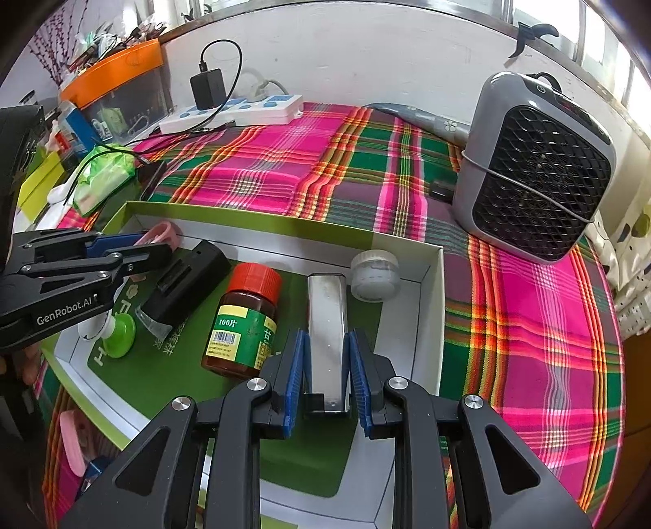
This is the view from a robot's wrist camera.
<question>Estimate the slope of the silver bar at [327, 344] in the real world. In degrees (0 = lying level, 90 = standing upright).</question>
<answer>2 degrees</answer>
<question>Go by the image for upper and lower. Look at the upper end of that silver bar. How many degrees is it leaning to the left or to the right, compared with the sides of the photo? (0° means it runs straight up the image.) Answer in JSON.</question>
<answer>{"direction": "none", "degrees": 0}</answer>
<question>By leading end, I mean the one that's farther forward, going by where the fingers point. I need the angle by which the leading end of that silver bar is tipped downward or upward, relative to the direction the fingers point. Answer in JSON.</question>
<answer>{"direction": "up", "degrees": 43}</answer>
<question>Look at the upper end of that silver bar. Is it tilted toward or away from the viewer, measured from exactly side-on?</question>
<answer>away</answer>
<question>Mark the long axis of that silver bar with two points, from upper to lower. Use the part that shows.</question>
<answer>[327, 274] and [327, 414]</answer>
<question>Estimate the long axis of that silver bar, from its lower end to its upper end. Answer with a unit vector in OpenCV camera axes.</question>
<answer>[0.00, -0.83, 0.56]</answer>
